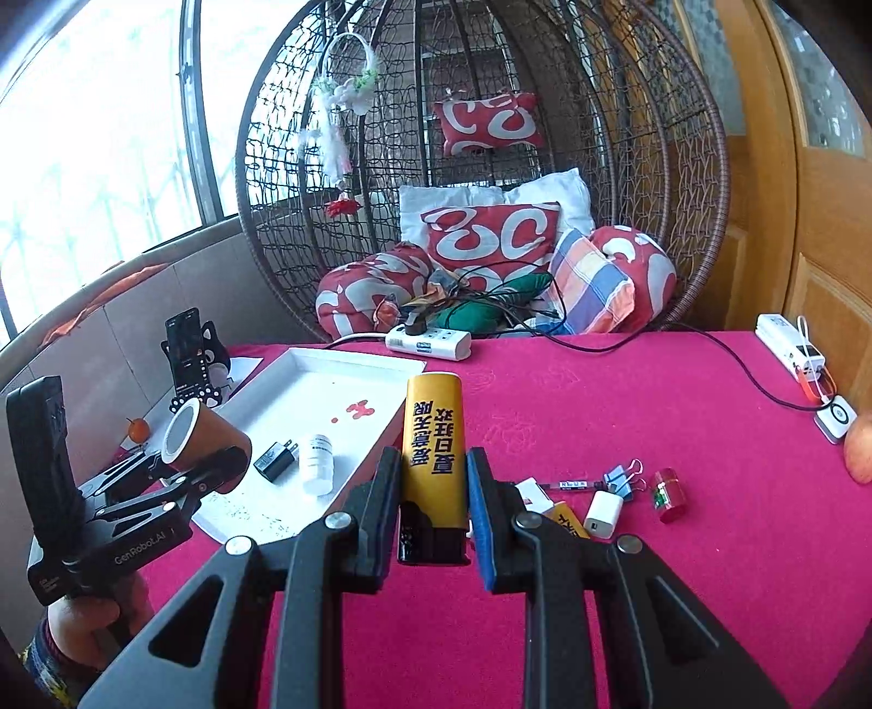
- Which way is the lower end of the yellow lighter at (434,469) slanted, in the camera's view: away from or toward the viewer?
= toward
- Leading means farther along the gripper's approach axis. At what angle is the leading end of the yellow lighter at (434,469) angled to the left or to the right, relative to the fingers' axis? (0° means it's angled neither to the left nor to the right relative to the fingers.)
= 0°
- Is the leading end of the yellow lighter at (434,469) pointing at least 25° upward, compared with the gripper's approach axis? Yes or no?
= yes
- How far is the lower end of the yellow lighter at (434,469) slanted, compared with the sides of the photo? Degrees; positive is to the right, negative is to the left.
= 1
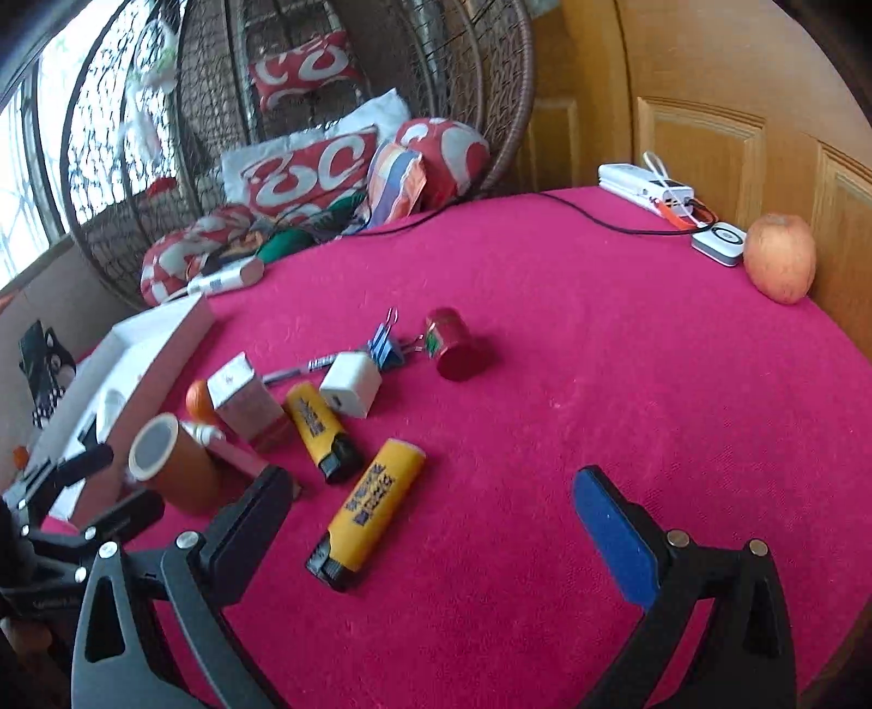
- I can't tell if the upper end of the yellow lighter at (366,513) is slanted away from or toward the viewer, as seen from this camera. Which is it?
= away
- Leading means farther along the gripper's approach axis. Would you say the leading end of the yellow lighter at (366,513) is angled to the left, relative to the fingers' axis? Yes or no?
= no
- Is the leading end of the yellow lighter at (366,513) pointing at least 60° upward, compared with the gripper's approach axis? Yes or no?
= no
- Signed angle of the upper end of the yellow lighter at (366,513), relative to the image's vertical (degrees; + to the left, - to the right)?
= -31
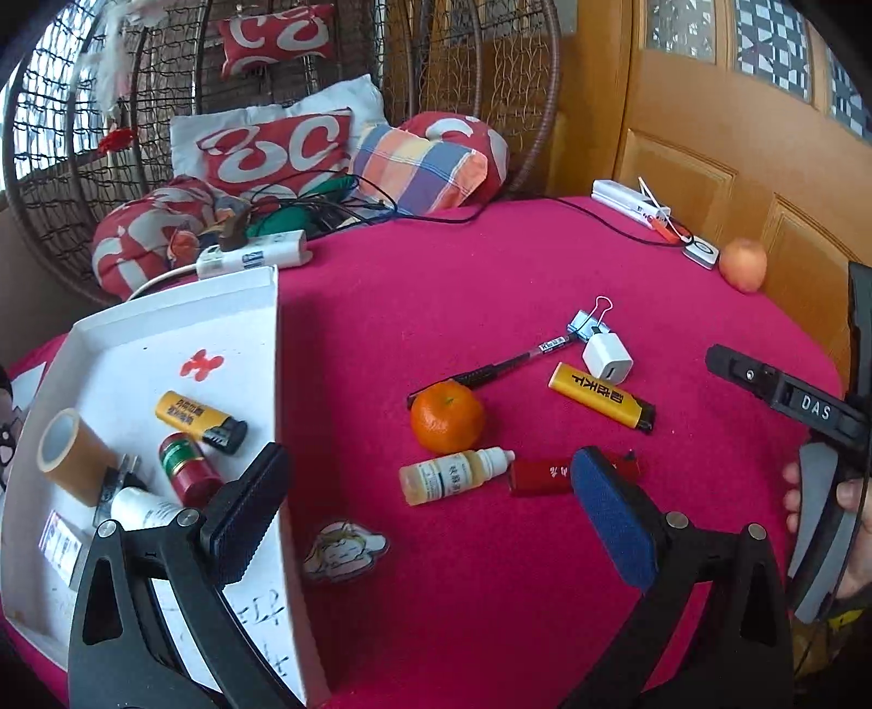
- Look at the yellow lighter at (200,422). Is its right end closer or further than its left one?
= closer
